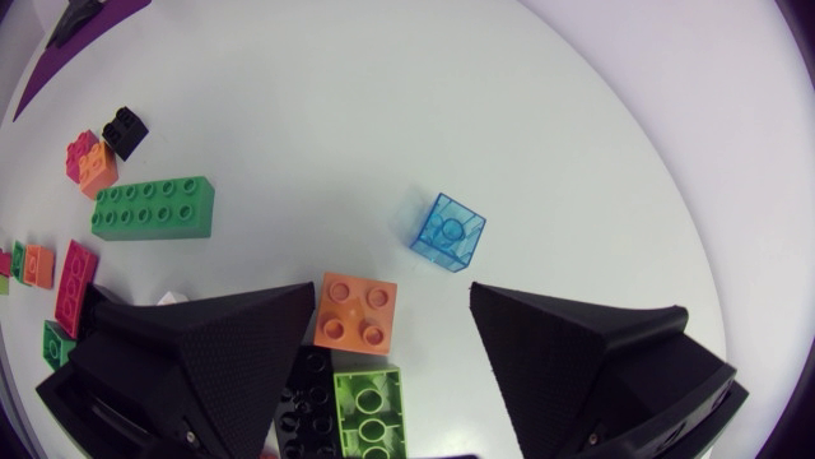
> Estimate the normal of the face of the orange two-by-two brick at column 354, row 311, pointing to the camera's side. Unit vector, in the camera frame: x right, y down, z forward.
(0.18, -0.34, -0.92)
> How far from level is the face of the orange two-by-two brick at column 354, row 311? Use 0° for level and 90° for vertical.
4°
